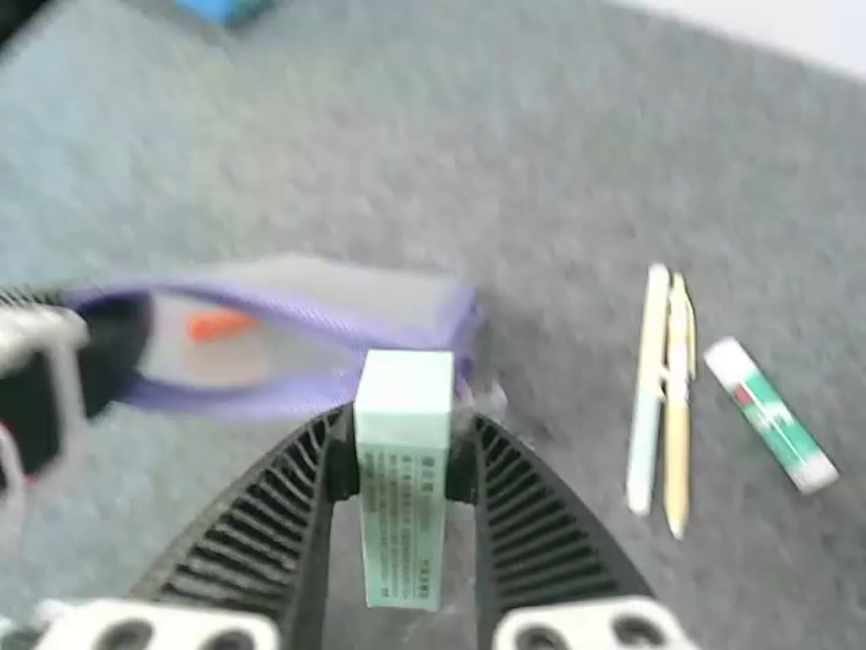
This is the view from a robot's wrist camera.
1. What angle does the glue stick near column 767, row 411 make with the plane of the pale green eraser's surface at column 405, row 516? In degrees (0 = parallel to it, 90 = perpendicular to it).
55°
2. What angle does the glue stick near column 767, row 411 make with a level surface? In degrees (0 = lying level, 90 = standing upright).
4°
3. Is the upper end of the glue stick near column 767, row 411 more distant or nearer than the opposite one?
More distant
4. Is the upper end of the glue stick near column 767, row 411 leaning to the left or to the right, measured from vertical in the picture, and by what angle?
38° left
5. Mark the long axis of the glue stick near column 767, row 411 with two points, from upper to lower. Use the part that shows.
column 714, row 343 and column 824, row 486
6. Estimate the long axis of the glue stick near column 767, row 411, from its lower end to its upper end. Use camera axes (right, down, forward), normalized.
(-0.38, -0.77, 0.51)
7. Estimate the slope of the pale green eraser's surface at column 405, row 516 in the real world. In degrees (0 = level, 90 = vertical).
58°
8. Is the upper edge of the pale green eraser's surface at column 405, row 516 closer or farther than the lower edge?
Closer
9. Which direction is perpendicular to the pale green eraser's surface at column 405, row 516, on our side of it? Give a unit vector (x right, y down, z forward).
(-0.05, 0.54, -0.84)
